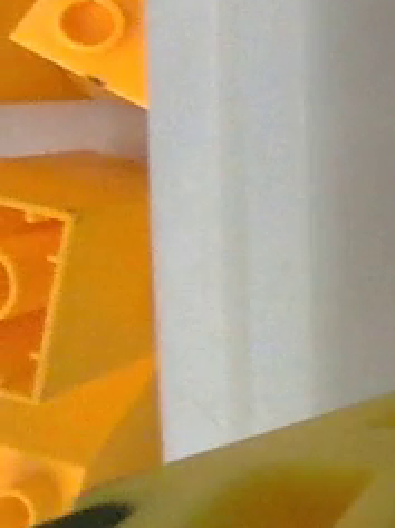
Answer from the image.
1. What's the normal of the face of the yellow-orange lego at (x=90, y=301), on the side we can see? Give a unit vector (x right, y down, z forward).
x=0.76, y=0.26, z=-0.60
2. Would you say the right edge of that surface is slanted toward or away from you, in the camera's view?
Away.
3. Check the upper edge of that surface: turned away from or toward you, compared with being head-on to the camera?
Toward.
